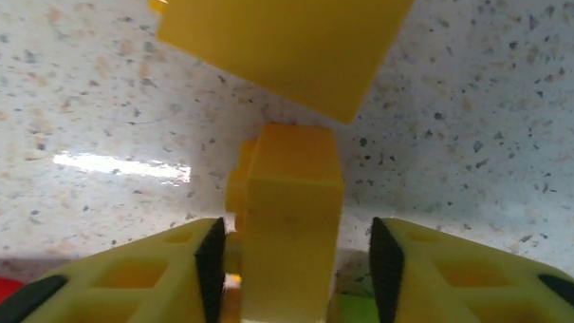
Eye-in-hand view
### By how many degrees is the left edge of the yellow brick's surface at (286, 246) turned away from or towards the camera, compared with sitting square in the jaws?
2° away

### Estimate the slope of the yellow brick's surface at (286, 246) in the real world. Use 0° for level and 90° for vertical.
1°

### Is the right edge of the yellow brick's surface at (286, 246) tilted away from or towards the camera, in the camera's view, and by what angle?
4° towards

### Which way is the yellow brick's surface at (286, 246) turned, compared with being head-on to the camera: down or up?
down

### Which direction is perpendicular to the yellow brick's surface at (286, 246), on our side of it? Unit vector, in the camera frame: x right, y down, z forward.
x=-0.06, y=0.42, z=-0.90

